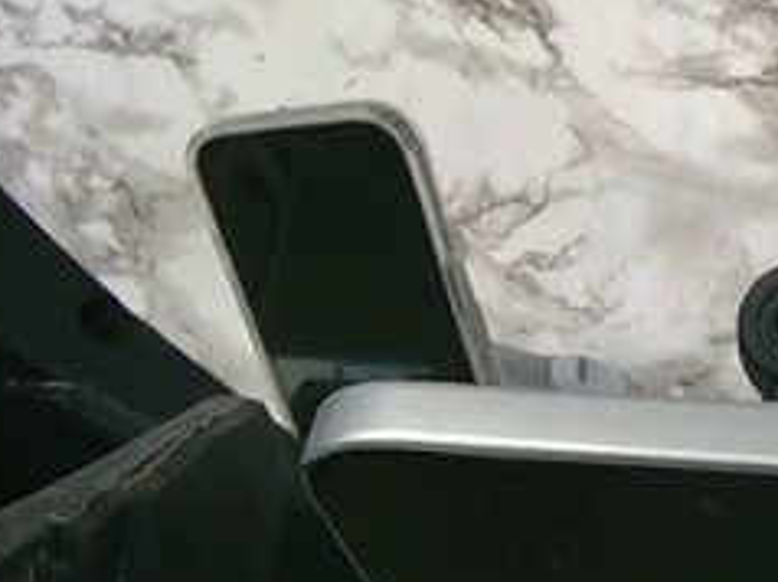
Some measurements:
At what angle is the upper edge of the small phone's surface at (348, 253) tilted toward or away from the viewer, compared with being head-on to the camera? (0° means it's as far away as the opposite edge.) toward by 29 degrees
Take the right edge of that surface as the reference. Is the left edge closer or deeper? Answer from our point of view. deeper
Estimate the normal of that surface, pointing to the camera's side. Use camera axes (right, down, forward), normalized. (-0.45, 0.45, -0.77)
